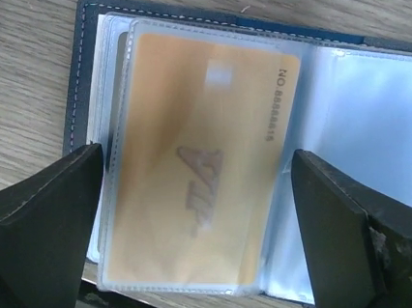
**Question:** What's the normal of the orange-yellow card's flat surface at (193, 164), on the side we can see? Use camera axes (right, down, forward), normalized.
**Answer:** x=0.01, y=0.27, z=-0.96

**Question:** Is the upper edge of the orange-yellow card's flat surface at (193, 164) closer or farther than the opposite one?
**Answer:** closer

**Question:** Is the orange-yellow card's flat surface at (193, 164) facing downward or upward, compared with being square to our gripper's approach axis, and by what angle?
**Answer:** 40 degrees up

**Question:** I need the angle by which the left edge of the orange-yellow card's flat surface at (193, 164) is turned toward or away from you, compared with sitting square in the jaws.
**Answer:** 0 degrees

